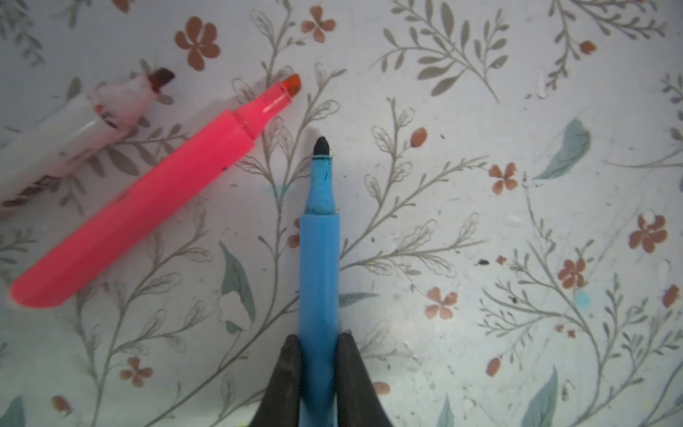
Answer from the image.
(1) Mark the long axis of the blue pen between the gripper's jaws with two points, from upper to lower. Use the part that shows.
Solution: column 321, row 137 and column 317, row 426
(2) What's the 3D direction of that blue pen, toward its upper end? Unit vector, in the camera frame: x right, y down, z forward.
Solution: x=0.01, y=-1.00, z=0.01
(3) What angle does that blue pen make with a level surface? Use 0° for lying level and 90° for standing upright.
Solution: 5 degrees.
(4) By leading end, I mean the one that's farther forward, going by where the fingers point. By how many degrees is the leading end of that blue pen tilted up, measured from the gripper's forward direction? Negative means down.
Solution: 62
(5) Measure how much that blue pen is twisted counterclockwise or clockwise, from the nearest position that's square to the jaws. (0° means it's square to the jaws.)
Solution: Clockwise by 1 degree.
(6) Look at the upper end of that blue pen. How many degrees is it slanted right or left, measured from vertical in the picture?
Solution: Right by 1 degree.
